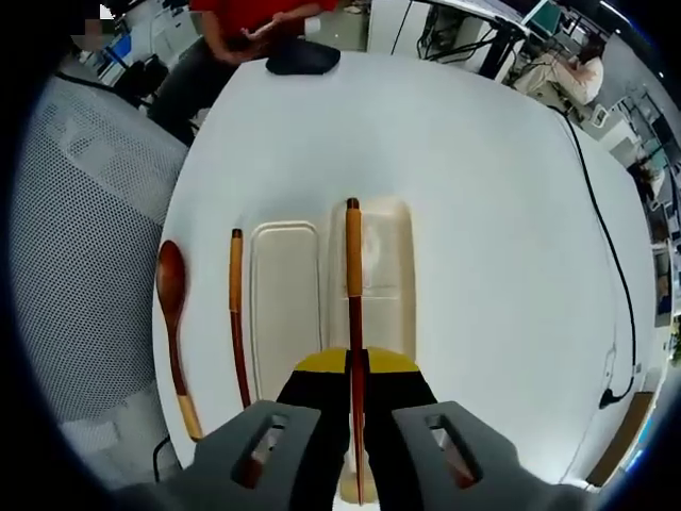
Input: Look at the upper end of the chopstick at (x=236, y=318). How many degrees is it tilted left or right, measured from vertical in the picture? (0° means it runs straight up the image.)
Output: 3 deg left
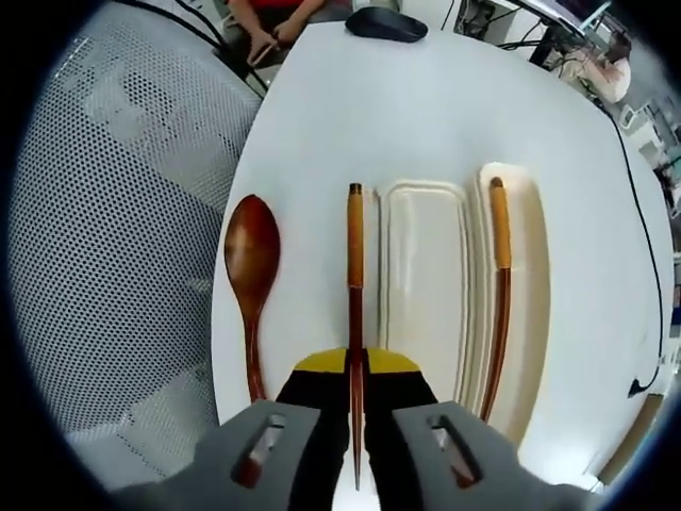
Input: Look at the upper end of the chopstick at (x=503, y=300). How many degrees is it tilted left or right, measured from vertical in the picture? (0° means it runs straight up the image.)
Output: 3 deg right
